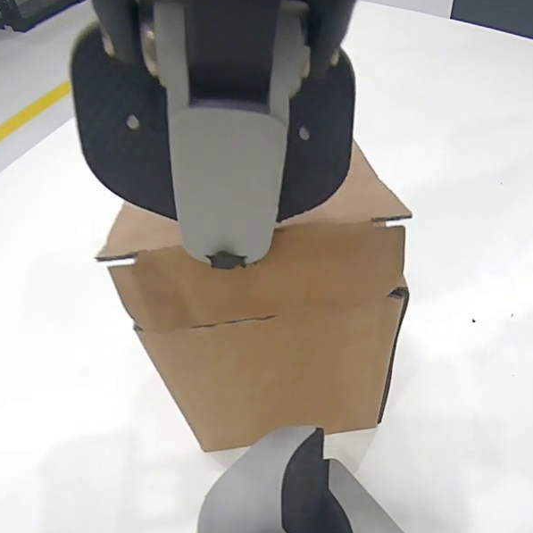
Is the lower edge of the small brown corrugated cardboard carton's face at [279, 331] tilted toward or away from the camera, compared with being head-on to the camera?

away

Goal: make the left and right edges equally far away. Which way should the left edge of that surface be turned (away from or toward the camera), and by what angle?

turn it 7 deg away from the camera

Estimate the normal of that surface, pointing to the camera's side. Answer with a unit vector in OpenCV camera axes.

x=0.07, y=0.52, z=-0.85

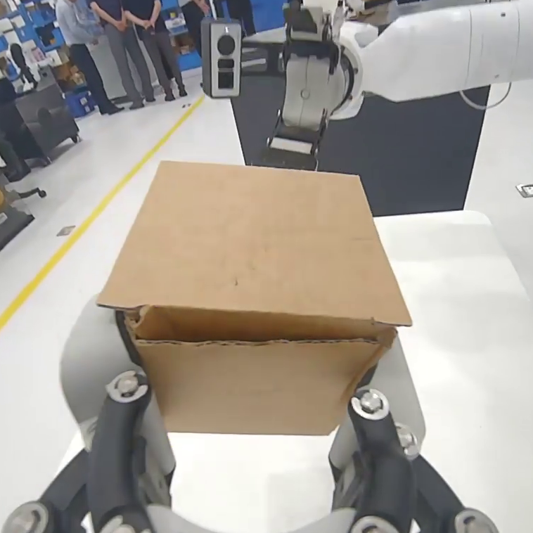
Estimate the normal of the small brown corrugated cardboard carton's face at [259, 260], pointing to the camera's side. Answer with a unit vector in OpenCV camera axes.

x=0.09, y=-0.74, z=-0.66

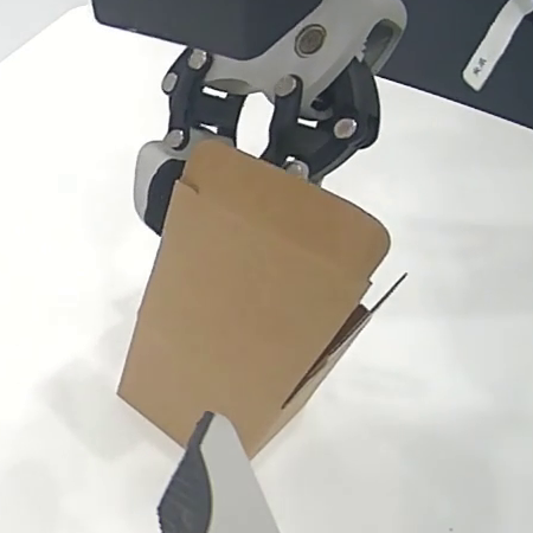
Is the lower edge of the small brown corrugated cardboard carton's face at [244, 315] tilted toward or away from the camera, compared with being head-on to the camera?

away

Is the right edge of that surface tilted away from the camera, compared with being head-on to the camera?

no

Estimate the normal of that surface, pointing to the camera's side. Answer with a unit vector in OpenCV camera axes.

x=-0.50, y=0.45, z=-0.74

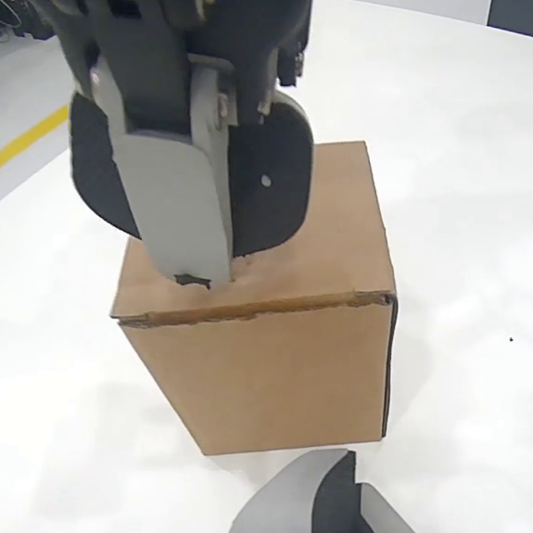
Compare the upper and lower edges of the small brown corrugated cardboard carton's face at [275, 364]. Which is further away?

lower

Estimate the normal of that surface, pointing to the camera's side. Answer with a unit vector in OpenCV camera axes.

x=-0.02, y=0.59, z=-0.80

